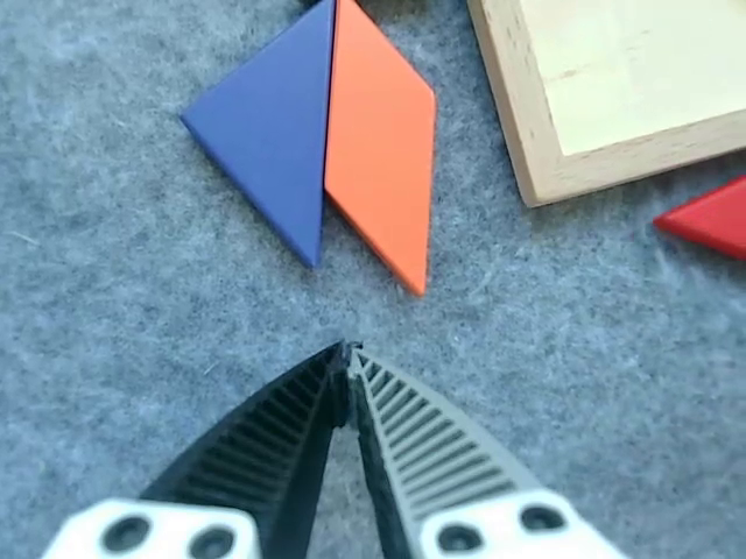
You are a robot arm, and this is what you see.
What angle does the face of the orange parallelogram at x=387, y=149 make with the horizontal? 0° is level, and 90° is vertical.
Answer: 1°.
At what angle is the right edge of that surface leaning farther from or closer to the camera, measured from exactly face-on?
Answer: 7° farther from the camera.
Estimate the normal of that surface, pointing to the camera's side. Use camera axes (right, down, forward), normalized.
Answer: [0.10, -0.04, -0.99]
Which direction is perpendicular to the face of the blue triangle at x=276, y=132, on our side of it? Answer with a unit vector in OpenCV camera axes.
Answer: [0.08, -0.04, -1.00]
